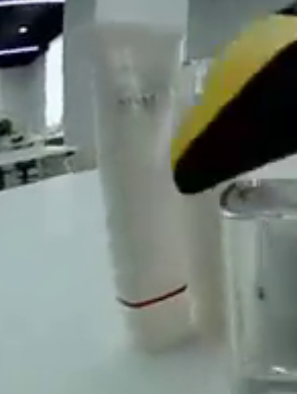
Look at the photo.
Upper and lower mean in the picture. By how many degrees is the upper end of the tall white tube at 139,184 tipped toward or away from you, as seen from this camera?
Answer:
9° toward me.
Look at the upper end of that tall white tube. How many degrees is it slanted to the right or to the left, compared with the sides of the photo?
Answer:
6° to the left.
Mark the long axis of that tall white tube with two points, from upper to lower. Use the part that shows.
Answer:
130,21 and 162,348
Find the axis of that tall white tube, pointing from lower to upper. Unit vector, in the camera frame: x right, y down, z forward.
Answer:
[-0.12, -0.98, -0.17]
